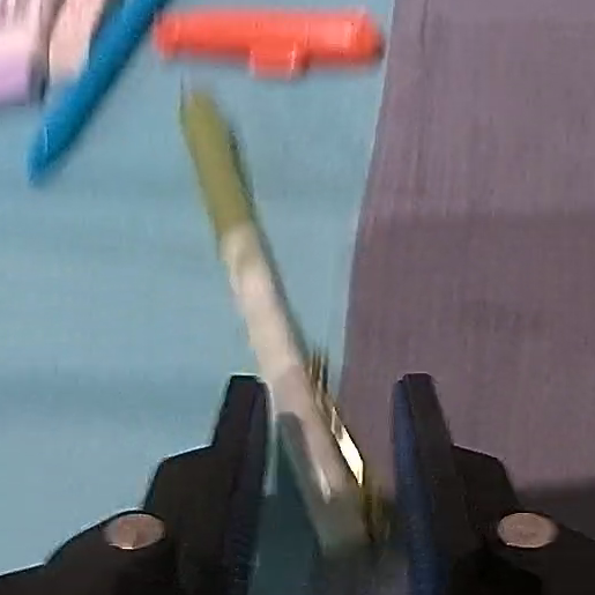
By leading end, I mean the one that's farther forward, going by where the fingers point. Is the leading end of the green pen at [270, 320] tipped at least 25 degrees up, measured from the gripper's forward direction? Yes
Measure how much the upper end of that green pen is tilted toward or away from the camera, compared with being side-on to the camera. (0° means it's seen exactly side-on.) 29 degrees away
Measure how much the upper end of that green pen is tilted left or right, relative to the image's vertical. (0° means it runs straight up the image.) 20 degrees left
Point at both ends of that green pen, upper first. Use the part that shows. [190, 87] and [358, 549]
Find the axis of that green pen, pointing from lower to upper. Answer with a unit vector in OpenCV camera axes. [-0.32, -0.84, 0.44]
